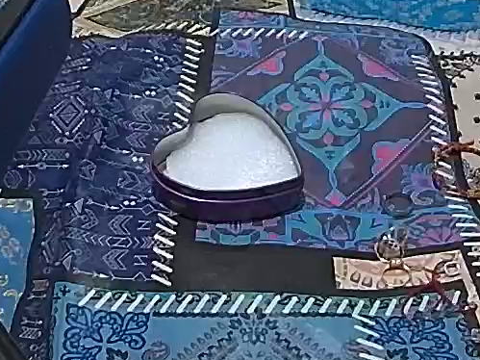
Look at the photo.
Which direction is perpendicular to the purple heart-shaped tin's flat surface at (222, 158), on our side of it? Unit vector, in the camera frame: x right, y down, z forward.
[-0.03, -0.63, -0.78]
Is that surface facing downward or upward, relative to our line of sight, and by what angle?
41 degrees up
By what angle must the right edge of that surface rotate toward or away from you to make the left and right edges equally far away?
Turn it 3 degrees away from me
